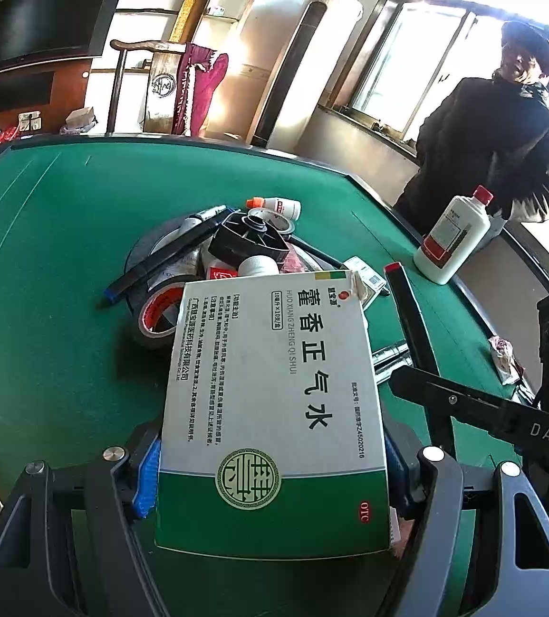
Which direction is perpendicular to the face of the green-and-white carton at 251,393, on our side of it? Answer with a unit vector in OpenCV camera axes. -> (-0.11, -0.57, -0.81)
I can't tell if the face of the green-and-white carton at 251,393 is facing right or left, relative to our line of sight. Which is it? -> left
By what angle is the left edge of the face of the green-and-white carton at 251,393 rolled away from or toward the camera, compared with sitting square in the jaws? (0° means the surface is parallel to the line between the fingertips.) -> away by 8°
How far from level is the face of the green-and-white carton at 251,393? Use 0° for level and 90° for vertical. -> 27°
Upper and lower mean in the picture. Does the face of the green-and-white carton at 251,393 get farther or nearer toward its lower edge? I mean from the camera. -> nearer
